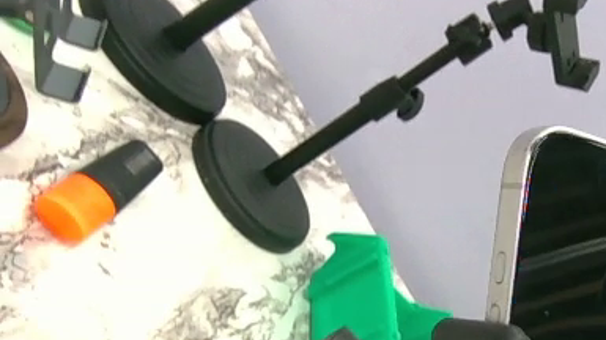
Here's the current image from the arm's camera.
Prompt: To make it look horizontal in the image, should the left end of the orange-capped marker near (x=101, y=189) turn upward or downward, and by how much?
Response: Turn it upward by 37°

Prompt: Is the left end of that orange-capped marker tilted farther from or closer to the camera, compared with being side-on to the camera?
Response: Closer to the camera

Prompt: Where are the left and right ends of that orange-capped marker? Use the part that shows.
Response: (x=47, y=230) and (x=151, y=150)

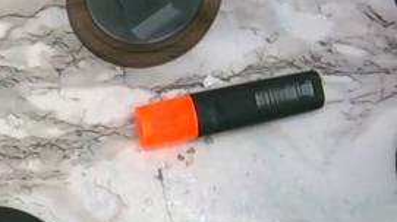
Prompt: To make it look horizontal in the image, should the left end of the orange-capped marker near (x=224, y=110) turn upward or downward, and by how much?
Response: Turn it upward by 12°

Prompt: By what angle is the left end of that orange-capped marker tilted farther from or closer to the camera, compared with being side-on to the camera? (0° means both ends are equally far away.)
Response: Closer to the camera by 21°

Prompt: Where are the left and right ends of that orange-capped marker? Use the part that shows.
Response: (x=137, y=129) and (x=323, y=88)

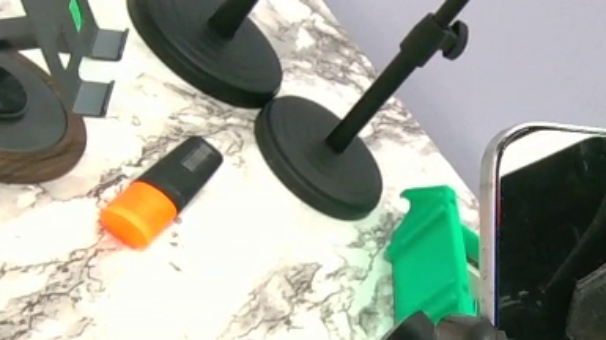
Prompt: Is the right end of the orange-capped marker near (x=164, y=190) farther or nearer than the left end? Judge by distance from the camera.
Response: Farther

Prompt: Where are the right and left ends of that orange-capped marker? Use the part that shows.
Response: (x=210, y=144) and (x=116, y=237)

